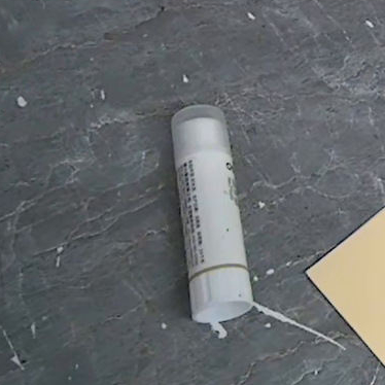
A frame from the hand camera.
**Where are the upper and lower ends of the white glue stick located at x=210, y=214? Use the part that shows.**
x=197, y=105 and x=222, y=324

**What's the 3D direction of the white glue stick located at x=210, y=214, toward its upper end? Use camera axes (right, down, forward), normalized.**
(-0.10, -0.89, 0.44)

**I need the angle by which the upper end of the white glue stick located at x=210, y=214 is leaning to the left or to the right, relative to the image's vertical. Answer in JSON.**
{"direction": "left", "degrees": 7}

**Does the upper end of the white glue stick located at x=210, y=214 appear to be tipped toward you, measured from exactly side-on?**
No

